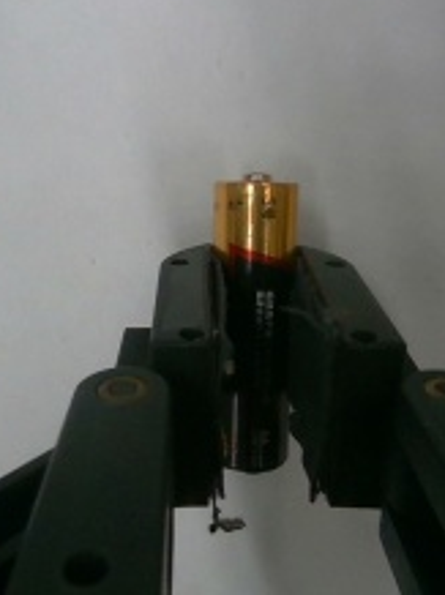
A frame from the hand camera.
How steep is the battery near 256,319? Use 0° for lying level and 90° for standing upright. 4 degrees
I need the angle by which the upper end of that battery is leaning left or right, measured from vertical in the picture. 1 degree right
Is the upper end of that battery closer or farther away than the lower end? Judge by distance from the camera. closer
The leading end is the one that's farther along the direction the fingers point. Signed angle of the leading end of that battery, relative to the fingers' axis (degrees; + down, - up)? -75
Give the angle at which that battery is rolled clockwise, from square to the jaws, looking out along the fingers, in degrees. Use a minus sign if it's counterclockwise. 0
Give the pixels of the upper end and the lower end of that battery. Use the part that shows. 258,173 and 254,471
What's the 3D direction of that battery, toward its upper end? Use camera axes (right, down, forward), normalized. (0.01, -0.99, -0.11)
